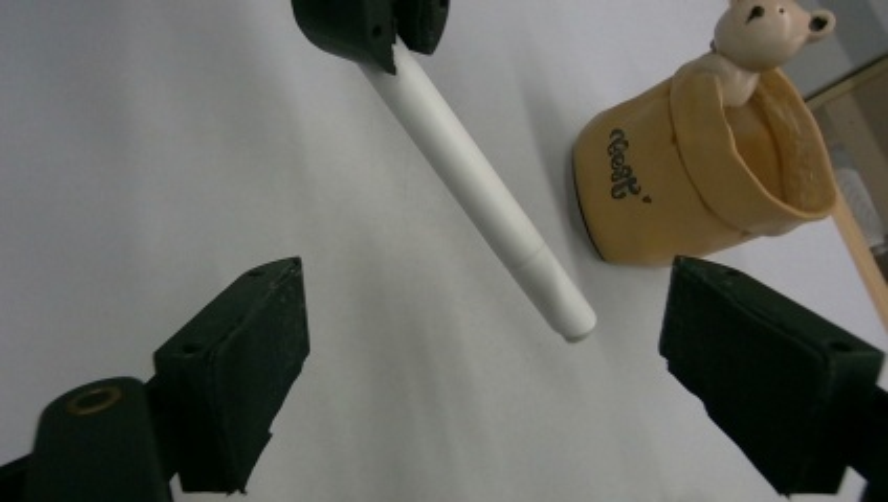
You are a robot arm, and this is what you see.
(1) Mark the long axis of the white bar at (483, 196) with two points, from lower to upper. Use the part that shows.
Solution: (583, 337) and (380, 51)
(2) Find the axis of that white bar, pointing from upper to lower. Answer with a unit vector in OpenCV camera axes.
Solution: x=0.59, y=0.79, z=0.15
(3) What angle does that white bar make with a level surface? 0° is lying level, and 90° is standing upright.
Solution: 8°.
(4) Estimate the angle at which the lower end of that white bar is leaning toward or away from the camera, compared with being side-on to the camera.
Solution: Away by 7°.
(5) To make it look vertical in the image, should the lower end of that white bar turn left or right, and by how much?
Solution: Turn it left by 35°.
